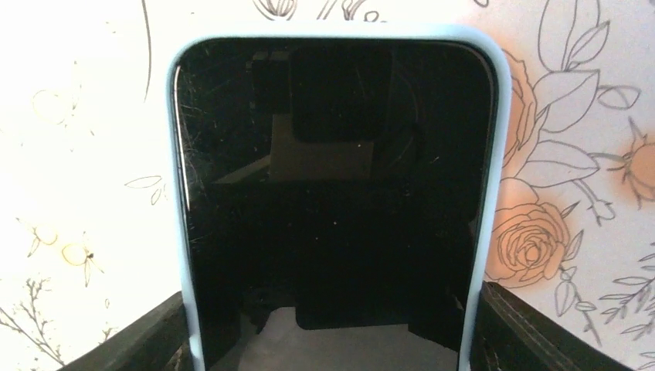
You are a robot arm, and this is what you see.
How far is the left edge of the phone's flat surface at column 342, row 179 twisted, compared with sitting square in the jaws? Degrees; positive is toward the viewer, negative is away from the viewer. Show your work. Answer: Normal (right, down, forward): (0.02, 0.23, -0.97)
Line between the fingertips: (1.00, -0.01, -0.04)
Result: 3
